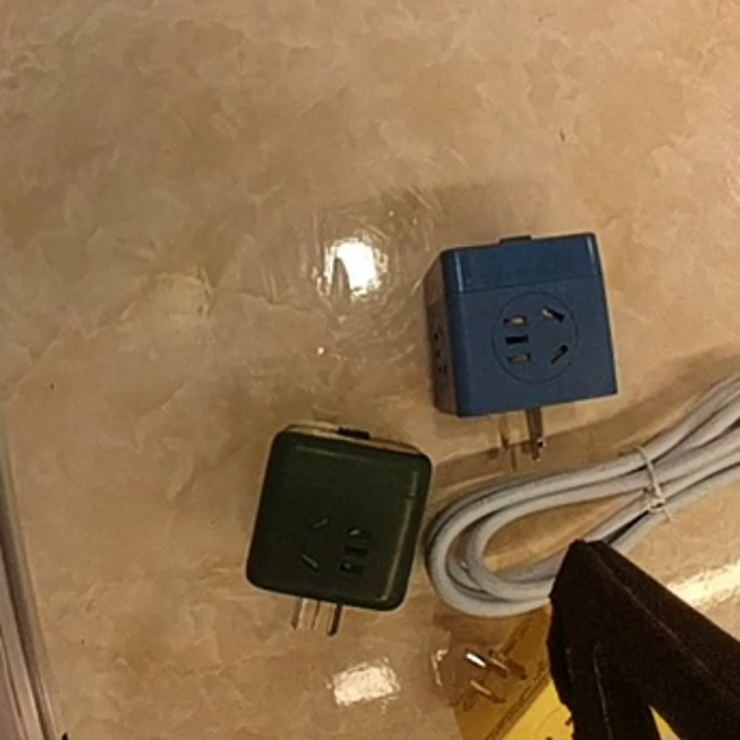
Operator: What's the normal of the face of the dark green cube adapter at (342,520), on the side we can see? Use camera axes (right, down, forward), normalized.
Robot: (0.03, -0.01, -1.00)
